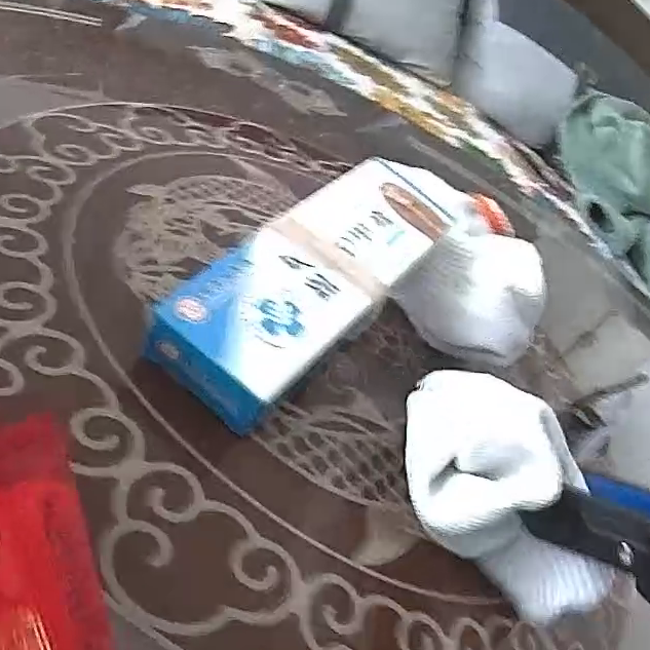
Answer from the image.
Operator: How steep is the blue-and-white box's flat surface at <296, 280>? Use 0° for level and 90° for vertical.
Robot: 14°
